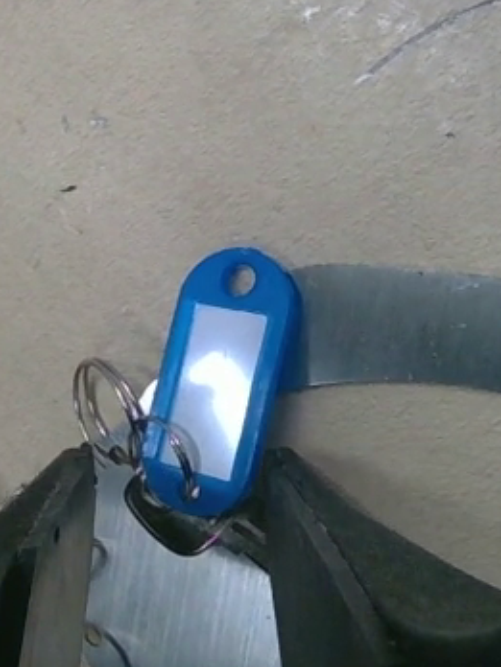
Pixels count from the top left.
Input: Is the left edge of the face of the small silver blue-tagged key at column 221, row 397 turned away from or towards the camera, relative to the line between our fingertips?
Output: away from the camera
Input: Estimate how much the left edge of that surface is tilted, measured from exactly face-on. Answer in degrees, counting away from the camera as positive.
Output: 18
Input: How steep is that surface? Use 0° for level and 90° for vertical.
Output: 12 deg
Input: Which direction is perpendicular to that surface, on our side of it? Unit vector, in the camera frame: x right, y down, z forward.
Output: (-0.28, -0.05, -0.96)
